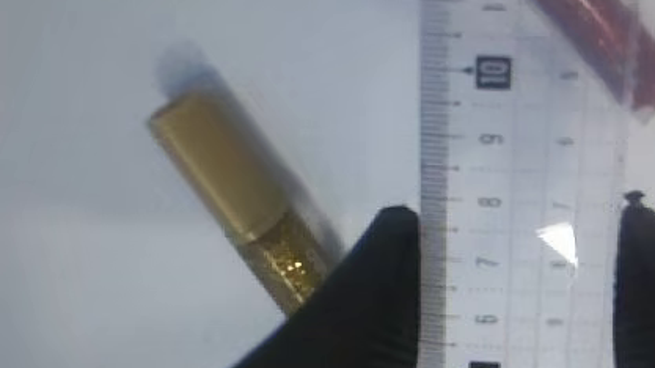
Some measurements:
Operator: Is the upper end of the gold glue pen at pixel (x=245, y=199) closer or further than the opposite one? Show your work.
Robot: Ends: upper (x=180, y=97); lower (x=308, y=301)
Axis, lower to upper (right, down, forward): (-0.47, -0.81, -0.35)
Result: closer
